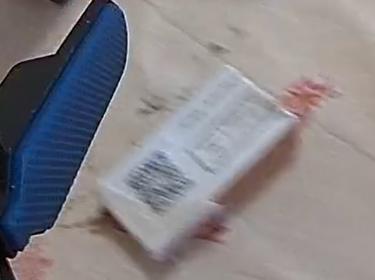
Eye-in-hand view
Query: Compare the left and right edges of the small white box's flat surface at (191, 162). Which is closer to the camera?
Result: Right.
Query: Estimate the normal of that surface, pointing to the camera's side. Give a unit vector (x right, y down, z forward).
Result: [-0.22, -0.27, -0.94]
